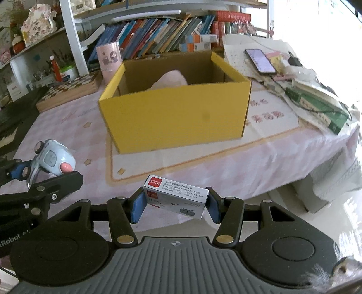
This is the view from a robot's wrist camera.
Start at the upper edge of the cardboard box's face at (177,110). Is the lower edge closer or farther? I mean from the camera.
Farther
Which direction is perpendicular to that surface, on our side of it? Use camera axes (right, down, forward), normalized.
x=0.13, y=0.69, z=-0.71
